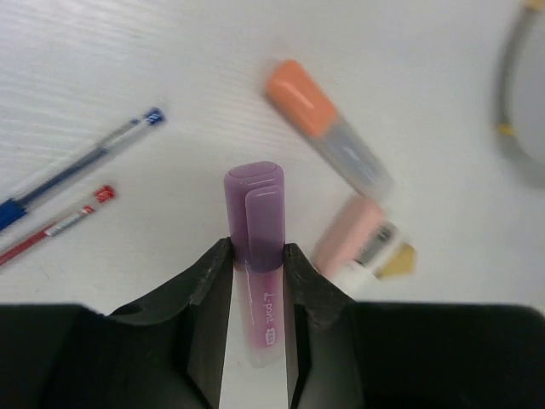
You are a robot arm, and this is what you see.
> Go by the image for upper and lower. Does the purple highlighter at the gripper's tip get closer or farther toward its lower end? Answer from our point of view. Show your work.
Ends: lower (264, 366); upper (252, 162)
Axis, upper to lower (right, down, forward): x=0.02, y=0.84, z=0.53
Result: farther
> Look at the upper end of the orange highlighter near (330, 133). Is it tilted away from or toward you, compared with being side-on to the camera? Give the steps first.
Ends: upper (276, 67); lower (382, 198)
Axis, lower to upper (right, down, forward): x=-0.62, y=-0.51, z=-0.60
Result: toward
